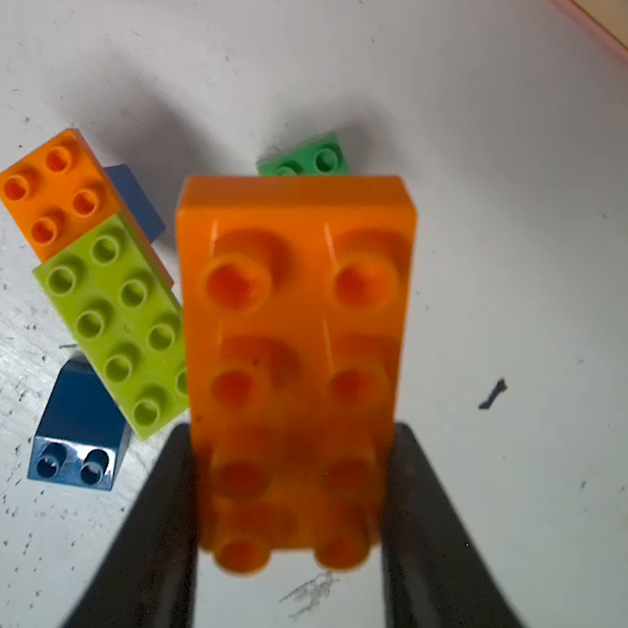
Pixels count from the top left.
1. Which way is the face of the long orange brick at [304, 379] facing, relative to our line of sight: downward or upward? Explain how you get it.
Normal (right, down, forward): (0.09, 0.50, -0.86)
Result: down
